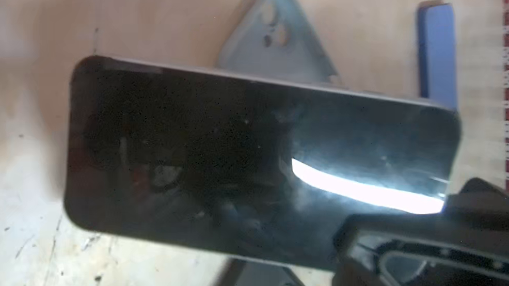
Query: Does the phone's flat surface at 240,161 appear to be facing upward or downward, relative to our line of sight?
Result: Downward.
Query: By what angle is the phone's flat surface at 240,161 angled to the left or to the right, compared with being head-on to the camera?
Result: To the right by 11°.
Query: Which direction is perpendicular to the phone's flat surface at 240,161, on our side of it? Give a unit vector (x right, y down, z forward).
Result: x=0.21, y=0.33, z=-0.92
